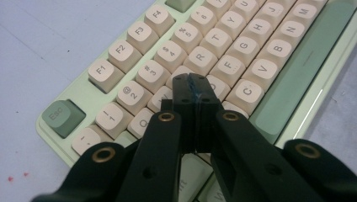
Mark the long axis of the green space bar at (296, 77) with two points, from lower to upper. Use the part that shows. (259, 136) and (345, 0)
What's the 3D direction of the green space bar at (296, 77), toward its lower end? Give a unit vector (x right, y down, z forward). (-0.61, 0.75, -0.24)
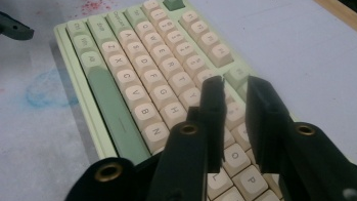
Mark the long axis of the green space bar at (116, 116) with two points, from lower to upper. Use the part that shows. (138, 163) and (95, 67)
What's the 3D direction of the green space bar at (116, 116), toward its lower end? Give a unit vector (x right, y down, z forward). (0.47, 0.73, -0.50)
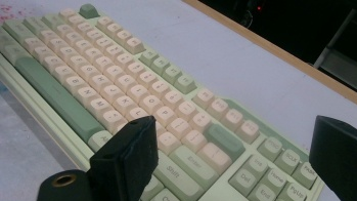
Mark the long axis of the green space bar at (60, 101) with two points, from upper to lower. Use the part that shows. (19, 59) and (95, 135)
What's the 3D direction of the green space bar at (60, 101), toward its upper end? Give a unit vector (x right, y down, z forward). (-0.70, -0.54, 0.47)
